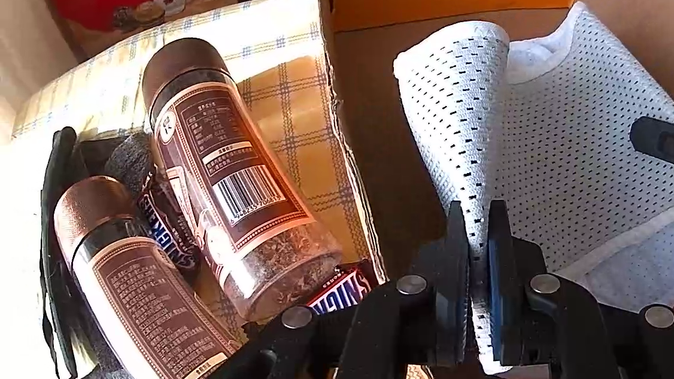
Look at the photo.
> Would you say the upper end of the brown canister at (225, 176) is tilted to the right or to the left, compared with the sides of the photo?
to the left
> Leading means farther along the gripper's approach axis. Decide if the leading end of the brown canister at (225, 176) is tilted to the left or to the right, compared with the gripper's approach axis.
to the left
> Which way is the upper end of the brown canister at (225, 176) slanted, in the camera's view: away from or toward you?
away from me
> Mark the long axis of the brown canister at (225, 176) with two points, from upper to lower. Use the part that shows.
(171, 41) and (301, 300)
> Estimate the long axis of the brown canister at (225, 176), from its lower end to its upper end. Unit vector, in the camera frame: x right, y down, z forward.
[-0.56, -0.74, 0.37]
